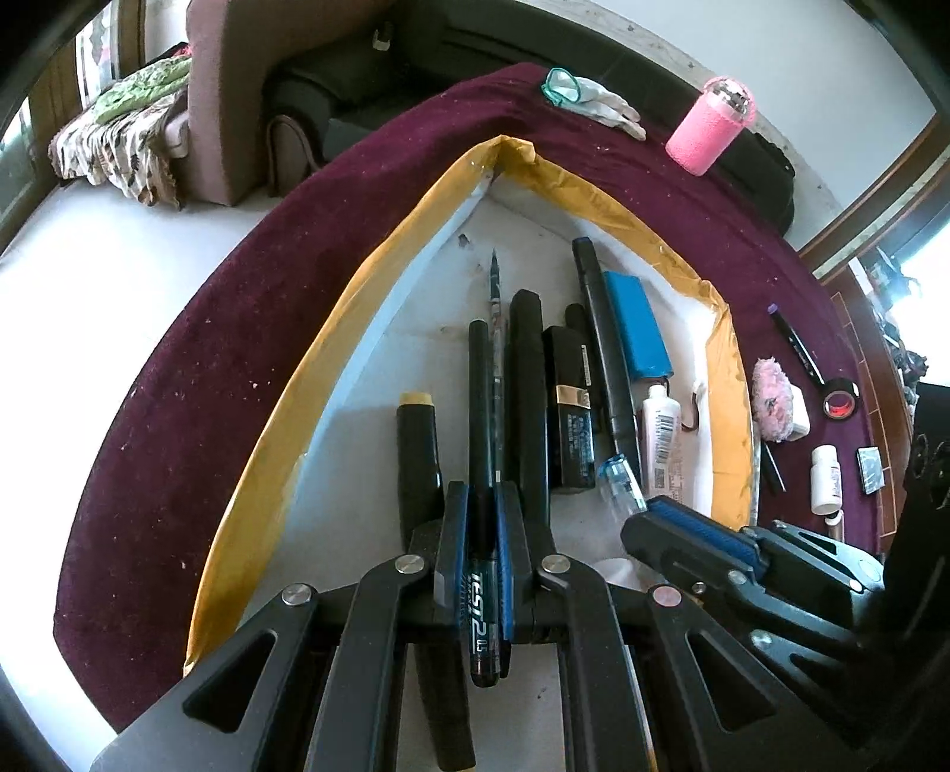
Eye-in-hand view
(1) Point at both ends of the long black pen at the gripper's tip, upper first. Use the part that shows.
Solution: (479, 320) and (483, 686)
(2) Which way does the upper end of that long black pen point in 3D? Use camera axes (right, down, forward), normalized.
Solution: [0.00, -0.84, 0.54]
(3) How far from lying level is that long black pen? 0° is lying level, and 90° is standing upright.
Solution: 8°
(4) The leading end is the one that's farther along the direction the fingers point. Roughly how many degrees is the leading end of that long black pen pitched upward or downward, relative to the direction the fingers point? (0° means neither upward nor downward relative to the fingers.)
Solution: Upward by 45°
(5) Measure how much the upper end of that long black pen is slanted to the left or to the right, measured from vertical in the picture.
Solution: To the left by 1°
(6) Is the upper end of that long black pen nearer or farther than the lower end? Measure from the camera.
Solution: Farther
